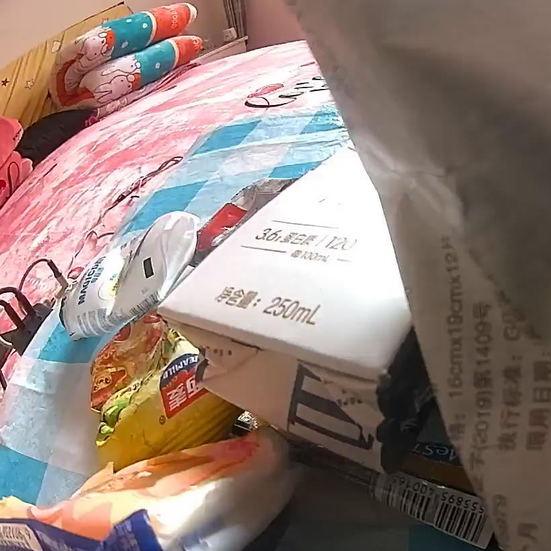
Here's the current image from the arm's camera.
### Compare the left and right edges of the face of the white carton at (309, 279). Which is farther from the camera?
Left

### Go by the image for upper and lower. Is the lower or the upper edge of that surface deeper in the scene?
Upper

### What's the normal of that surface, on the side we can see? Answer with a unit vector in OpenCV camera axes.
[-0.34, -0.76, -0.55]

